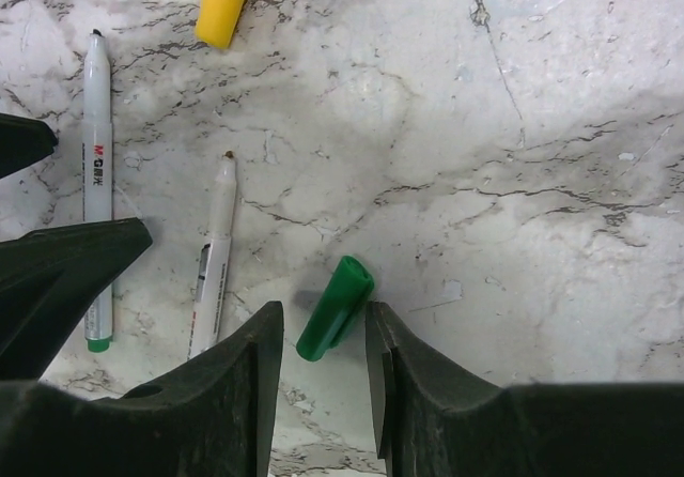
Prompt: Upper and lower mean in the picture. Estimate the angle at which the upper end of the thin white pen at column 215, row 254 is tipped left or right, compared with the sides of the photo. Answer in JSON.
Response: {"direction": "right", "degrees": 8}

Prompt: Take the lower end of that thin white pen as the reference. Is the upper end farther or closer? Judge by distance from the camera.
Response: closer

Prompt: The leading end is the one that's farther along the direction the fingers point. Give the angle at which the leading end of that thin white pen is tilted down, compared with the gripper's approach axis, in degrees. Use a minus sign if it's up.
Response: -57

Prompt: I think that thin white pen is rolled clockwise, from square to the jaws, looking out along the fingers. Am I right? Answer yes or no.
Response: yes

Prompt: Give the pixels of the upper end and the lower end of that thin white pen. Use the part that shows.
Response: column 230, row 151 and column 199, row 359

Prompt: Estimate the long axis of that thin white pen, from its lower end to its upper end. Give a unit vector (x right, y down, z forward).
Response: [0.23, -0.94, -0.25]

